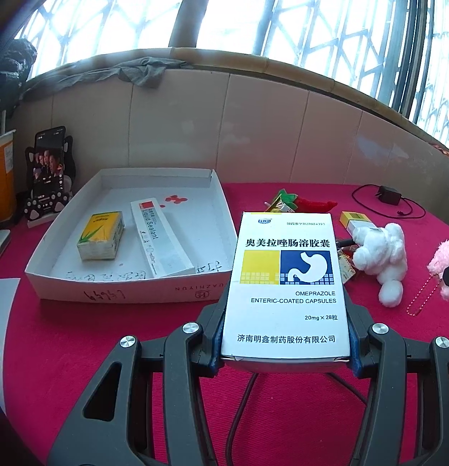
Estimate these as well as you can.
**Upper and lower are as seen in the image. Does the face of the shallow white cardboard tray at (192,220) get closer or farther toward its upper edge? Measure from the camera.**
Farther

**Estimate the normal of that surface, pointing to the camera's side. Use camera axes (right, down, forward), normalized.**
[0.08, -0.83, -0.55]

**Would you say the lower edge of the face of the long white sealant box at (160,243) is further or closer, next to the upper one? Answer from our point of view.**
Closer

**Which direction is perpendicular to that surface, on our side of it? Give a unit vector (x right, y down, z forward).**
[0.09, -0.83, -0.55]

